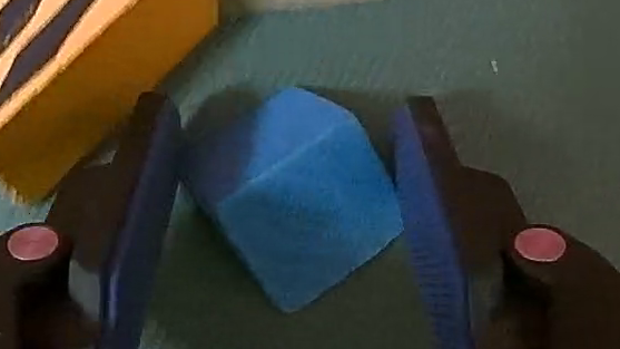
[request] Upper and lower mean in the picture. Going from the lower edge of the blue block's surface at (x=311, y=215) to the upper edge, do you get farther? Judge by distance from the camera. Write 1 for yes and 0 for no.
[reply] 0
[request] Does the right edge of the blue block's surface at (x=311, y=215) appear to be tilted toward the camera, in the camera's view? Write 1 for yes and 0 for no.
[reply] 0
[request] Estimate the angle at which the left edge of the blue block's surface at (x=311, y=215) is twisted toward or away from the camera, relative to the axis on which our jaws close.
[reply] toward the camera by 17 deg
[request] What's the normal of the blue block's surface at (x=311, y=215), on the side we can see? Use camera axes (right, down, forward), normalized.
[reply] (0.34, 0.22, -0.91)
